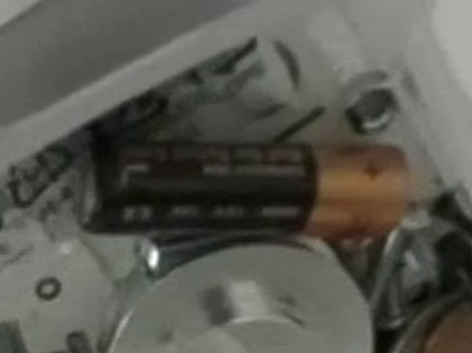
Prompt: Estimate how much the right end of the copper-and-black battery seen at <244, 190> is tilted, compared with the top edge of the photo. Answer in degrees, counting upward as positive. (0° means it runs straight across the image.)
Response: 0

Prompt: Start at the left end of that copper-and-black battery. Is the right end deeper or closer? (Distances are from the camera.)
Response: Deeper

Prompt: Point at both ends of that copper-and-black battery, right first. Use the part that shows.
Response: <412, 191> and <85, 189>

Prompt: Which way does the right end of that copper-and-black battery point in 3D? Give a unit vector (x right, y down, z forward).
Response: (0.95, 0.05, 0.31)

